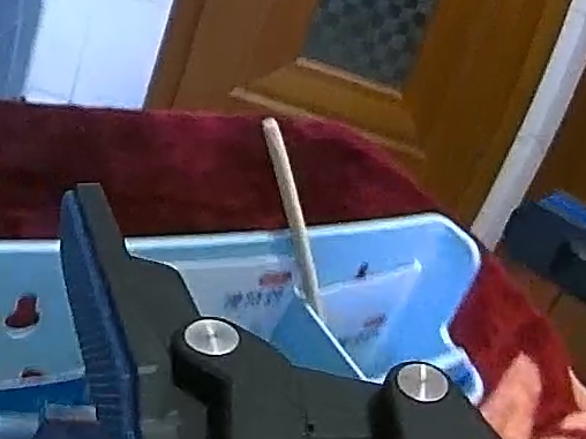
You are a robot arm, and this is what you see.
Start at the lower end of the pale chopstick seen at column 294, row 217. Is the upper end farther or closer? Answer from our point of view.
closer

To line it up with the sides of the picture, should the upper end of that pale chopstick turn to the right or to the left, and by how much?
turn it to the right by 13 deg

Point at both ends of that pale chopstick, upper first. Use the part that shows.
column 269, row 117 and column 315, row 318

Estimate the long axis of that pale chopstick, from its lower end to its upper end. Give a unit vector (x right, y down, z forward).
x=-0.22, y=-0.84, z=-0.49

